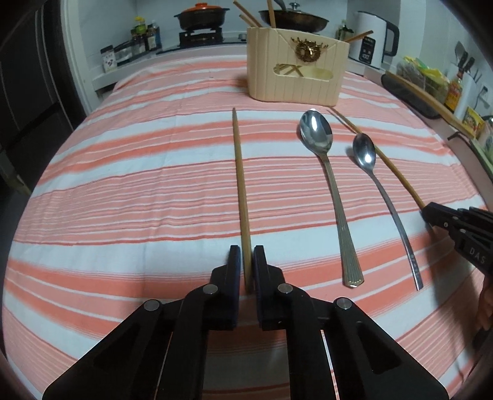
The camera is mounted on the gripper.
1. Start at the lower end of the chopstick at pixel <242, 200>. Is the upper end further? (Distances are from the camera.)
yes
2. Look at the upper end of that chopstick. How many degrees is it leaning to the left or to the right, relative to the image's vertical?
to the left by 5 degrees
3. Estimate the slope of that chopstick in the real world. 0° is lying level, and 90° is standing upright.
1 degree
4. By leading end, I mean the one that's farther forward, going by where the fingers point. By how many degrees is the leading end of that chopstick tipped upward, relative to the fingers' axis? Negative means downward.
38
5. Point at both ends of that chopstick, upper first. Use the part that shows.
<234, 107> and <250, 292>
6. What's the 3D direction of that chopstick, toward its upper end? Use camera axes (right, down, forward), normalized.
[-0.08, -0.79, 0.61]
